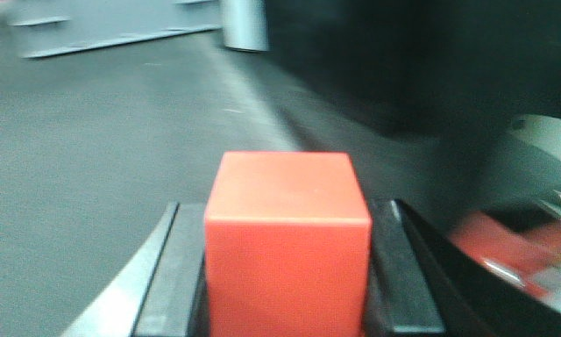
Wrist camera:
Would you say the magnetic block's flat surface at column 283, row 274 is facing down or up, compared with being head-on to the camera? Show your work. Normal (right, down, forward): (0.05, 0.43, -0.90)
Result: down
